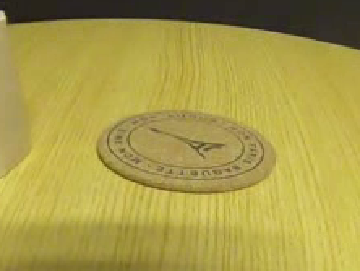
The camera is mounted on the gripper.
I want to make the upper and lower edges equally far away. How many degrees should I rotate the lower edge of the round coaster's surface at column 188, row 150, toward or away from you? turn it 56° away from me
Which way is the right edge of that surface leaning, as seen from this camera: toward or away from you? away from me
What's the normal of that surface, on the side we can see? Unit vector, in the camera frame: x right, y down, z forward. [0.08, -0.84, -0.53]
